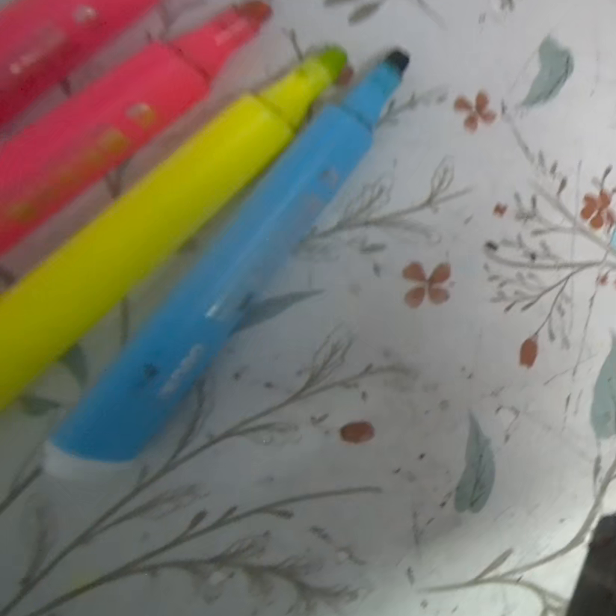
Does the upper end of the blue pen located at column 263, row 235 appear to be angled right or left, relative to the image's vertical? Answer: right
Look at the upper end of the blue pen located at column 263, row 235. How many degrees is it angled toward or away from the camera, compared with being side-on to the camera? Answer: 1 degree toward the camera
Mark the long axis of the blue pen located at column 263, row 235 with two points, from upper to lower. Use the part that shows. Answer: column 405, row 53 and column 74, row 479
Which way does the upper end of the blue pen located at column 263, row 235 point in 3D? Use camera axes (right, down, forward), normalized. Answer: x=0.52, y=-0.85, z=-0.07
